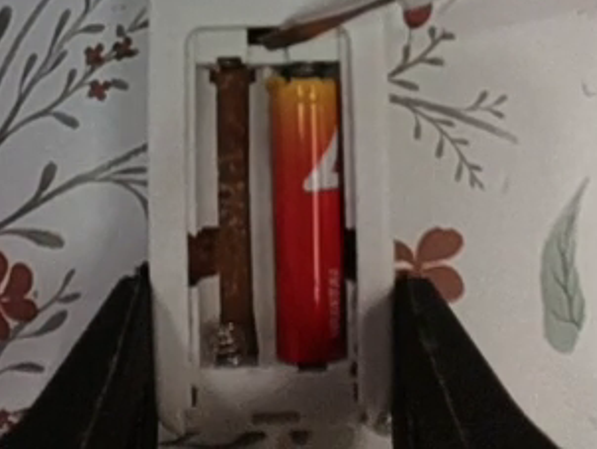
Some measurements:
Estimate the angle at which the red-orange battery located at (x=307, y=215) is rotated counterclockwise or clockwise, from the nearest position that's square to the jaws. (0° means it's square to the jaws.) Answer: Counterclockwise by 2°.
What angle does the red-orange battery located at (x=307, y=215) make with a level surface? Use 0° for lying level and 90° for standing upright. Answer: 2°.
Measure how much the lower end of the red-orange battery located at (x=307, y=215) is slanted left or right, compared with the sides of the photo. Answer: Right by 2°.
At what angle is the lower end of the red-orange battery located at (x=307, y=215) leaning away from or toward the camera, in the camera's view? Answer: Away by 7°.
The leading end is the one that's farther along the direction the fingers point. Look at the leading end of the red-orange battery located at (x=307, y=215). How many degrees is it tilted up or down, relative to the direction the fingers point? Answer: Up by 50°.
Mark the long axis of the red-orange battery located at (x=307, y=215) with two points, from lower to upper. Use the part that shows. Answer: (x=312, y=365) and (x=301, y=66)
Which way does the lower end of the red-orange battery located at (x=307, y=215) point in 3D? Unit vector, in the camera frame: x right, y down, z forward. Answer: (0.04, 0.99, 0.12)
